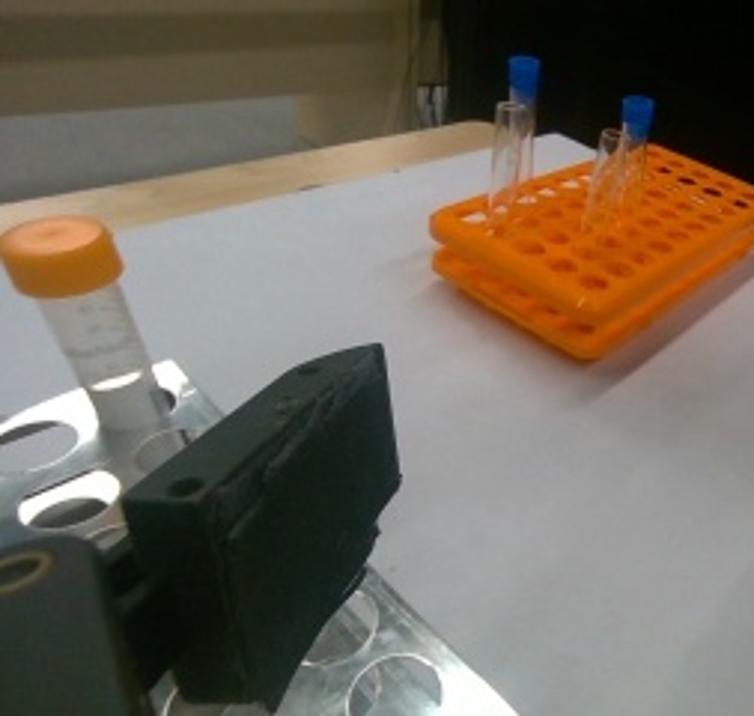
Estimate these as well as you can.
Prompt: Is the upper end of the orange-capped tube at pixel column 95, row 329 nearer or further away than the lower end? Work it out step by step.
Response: Ends: upper column 43, row 219; lower column 142, row 431
Axis, lower to upper (right, down, forward): (-0.10, -0.78, -0.62)
Result: nearer

